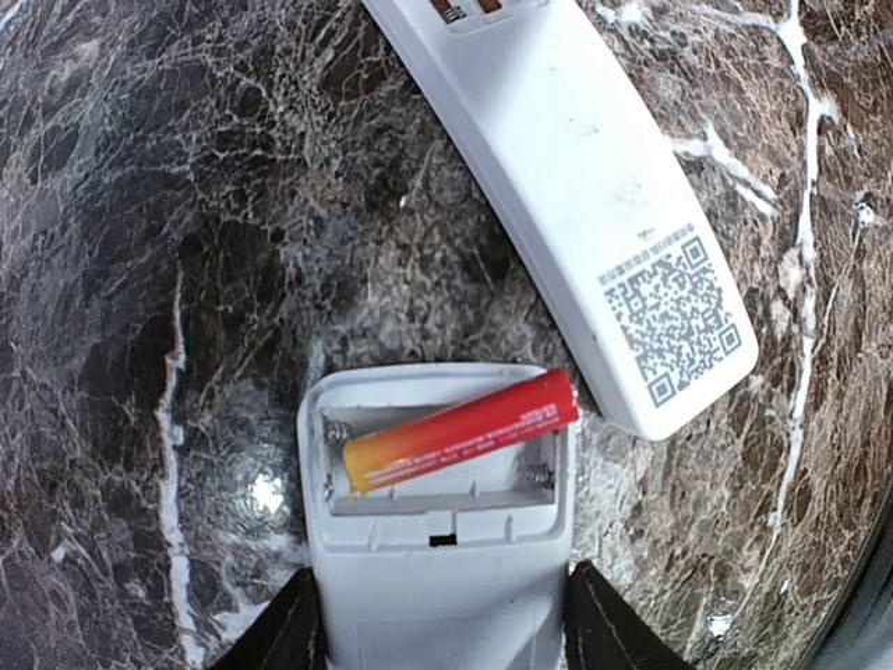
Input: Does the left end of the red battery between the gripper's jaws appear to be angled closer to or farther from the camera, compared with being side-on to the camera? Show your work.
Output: Ends: left (347, 471); right (574, 391)
Axis, right to left (right, down, forward): [-0.93, 0.36, 0.10]
Result: Farther.
